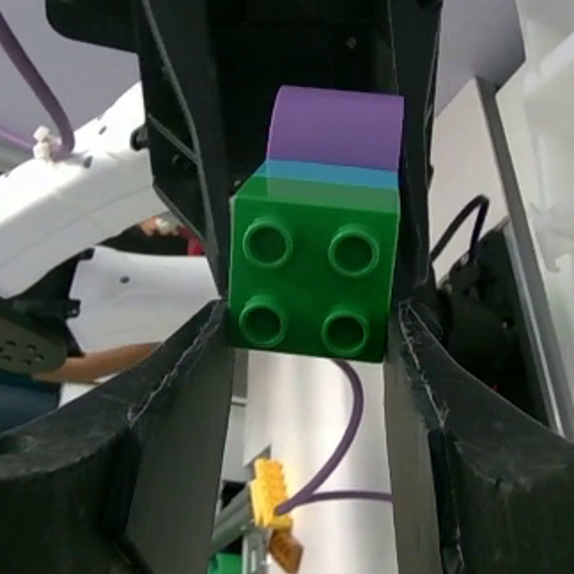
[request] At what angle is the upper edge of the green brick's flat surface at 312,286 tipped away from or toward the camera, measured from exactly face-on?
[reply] Toward by 22 degrees.
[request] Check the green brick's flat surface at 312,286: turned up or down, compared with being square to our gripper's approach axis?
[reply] Up.
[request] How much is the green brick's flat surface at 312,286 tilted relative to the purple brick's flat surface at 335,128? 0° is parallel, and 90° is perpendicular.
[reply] 37 degrees.
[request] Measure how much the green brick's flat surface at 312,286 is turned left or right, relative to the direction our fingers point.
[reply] Right by 1 degree.
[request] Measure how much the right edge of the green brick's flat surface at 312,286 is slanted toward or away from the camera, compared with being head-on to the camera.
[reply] Toward by 2 degrees.
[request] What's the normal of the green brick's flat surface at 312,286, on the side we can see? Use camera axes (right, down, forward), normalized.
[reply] (-0.07, 0.37, -0.93)
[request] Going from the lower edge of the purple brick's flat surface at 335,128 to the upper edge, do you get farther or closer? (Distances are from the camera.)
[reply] Farther.
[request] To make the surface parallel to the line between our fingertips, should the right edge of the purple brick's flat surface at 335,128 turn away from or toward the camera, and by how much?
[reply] Turn it toward the camera by 1 degree.
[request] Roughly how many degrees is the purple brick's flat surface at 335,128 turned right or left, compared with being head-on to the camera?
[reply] 0 degrees.
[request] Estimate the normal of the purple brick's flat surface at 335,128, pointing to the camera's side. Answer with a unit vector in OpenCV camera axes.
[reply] (-0.06, -0.27, -0.96)
